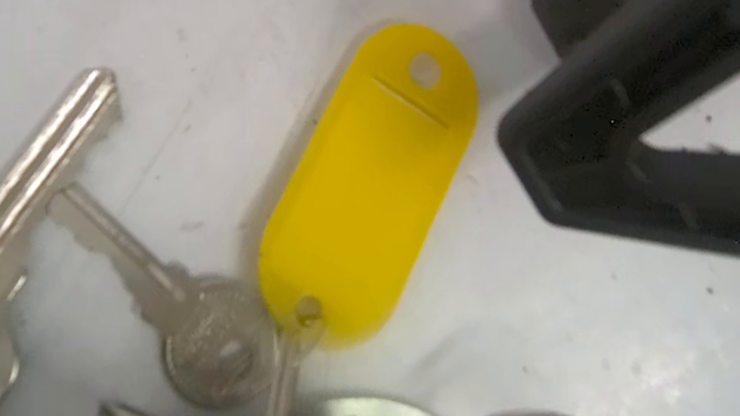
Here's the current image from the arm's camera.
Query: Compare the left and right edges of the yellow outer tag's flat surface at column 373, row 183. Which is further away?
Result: Right.
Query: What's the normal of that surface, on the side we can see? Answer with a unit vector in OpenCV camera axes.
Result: x=0.27, y=-0.01, z=-0.96
